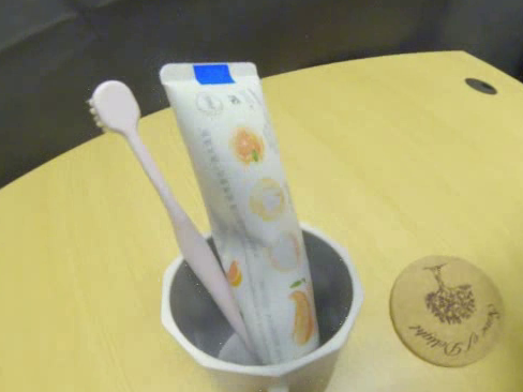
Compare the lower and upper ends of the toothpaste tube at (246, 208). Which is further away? the lower end
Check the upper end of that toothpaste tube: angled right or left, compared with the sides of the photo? left
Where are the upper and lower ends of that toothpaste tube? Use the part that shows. (211, 55) and (285, 361)
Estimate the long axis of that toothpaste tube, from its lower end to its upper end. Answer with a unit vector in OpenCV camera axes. [-0.20, -0.98, -0.10]
